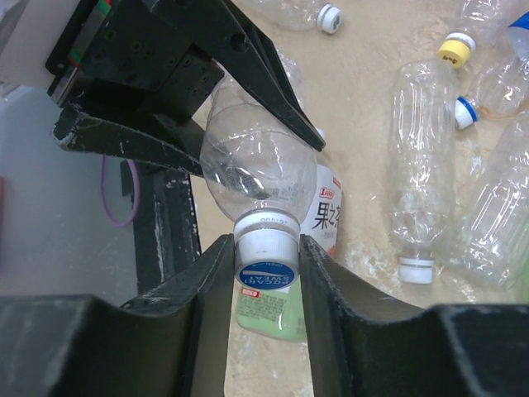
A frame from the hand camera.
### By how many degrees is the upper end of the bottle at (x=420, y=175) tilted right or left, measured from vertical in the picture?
4 degrees right.

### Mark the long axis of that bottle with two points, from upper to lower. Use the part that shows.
(x=427, y=60) and (x=413, y=283)

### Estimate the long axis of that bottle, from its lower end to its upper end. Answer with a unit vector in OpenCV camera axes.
x=0.06, y=-1.00, z=-0.01

